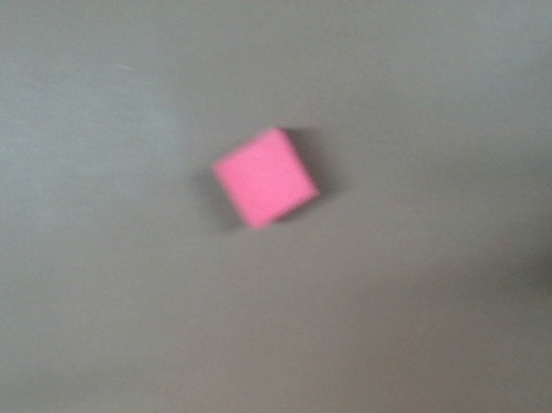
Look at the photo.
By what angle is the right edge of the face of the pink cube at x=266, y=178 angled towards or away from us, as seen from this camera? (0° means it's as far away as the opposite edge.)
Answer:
Towards us by 8°.
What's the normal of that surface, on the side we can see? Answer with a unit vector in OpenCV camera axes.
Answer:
(-0.12, 0.09, -0.99)
